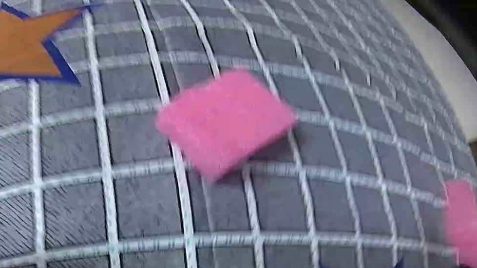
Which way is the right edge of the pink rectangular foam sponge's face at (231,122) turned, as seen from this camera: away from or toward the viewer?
Away from the viewer.

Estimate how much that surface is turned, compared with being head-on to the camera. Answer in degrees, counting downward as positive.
-33

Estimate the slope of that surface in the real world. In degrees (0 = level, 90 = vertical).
1 degree.

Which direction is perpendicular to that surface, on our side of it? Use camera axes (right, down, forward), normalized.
(0.31, -0.48, -0.82)

